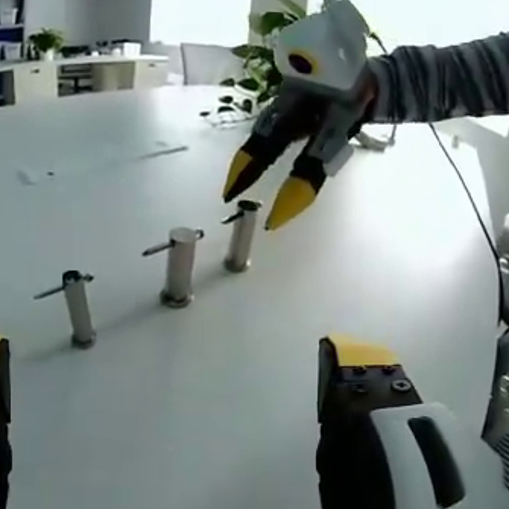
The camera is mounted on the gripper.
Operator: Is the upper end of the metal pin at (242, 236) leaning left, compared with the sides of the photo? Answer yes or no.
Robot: no
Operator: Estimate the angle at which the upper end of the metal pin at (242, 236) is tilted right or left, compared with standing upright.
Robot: 2 degrees left
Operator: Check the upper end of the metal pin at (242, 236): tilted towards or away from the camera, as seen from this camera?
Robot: towards the camera
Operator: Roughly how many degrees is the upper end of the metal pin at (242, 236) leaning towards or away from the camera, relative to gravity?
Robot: 1 degree away from the camera
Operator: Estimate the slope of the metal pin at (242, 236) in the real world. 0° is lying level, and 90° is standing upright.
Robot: 88 degrees
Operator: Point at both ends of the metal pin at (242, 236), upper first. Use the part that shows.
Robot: (248, 200) and (235, 272)
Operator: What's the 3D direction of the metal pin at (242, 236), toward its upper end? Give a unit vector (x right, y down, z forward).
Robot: [0.18, -0.80, -0.57]
